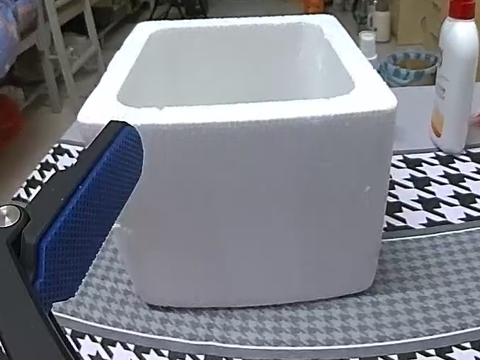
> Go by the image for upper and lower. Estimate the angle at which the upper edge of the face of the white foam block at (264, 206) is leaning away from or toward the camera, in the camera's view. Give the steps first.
Normal (right, down, forward): x=0.02, y=0.61, z=-0.79
Result: 41° toward
